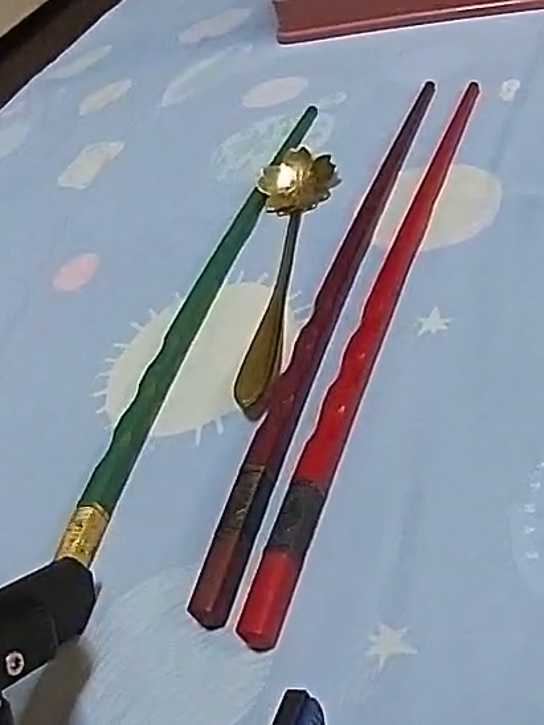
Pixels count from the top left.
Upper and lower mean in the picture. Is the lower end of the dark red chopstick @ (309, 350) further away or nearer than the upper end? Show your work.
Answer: Ends: lower (203, 627); upper (432, 81)
Axis, upper to lower (right, down, forward): [-0.31, 0.71, -0.64]
Result: nearer
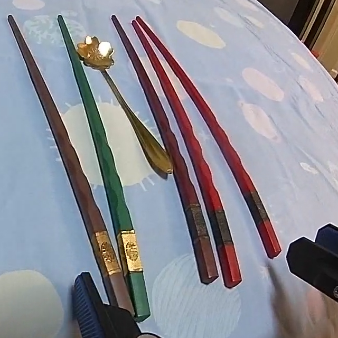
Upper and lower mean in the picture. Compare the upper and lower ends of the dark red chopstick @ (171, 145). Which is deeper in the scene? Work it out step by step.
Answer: Ends: upper (112, 15); lower (210, 282)
Axis, lower to upper (right, down, forward): [-0.26, -0.80, 0.55]
Result: the upper end
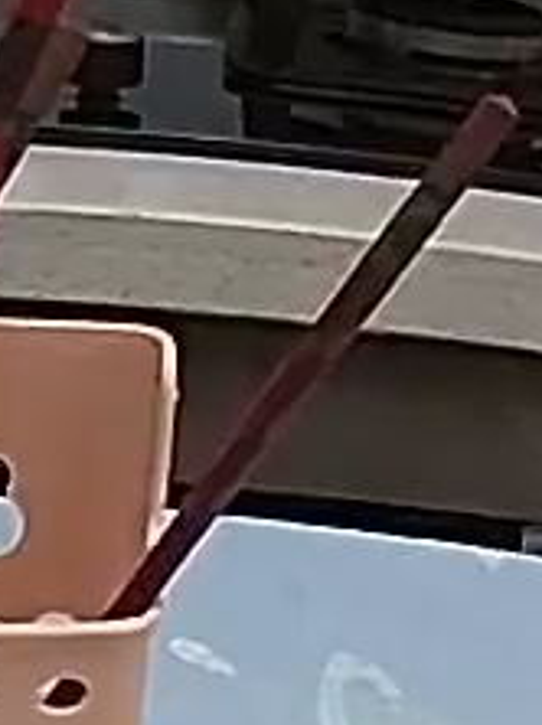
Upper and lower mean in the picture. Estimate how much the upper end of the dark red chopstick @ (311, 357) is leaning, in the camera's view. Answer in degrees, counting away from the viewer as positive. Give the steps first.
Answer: Ends: upper (510, 98); lower (114, 620)
Axis, lower to upper (right, down, forward): [0.59, -0.80, -0.15]
Result: -8
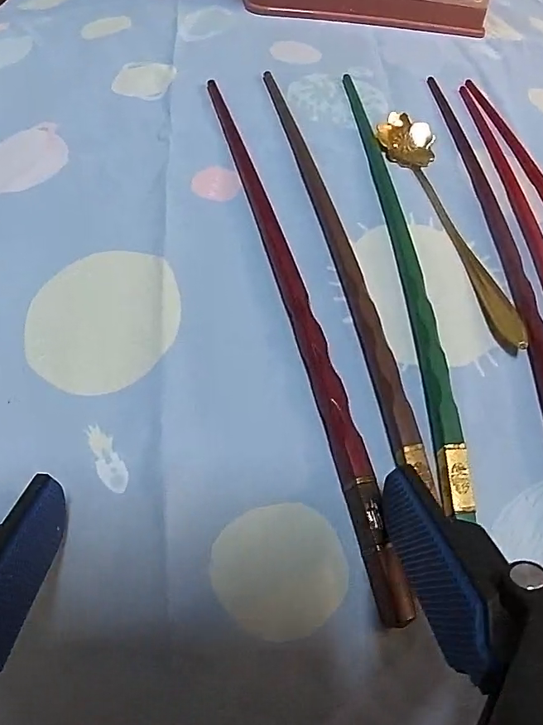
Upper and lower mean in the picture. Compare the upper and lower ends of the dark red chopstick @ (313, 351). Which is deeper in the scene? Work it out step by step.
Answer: Ends: upper (209, 80); lower (398, 627)
Axis, lower to upper (right, down, forward): [-0.25, -0.85, 0.47]
Result: the upper end
